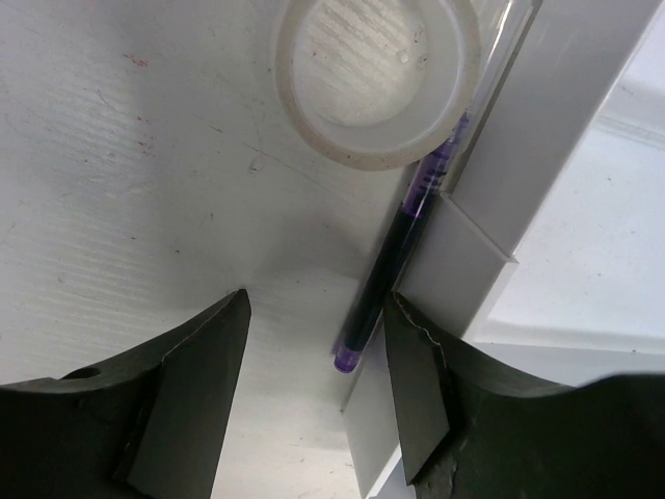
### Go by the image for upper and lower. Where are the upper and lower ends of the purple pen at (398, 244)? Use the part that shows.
(461, 110) and (337, 370)

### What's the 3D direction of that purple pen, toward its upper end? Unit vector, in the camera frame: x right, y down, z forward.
[0.30, -0.79, -0.53]

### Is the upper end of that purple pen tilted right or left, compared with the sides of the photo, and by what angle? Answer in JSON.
{"direction": "right", "degrees": 26}

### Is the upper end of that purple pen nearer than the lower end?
Yes.

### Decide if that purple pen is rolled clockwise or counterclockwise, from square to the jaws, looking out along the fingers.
Clockwise.

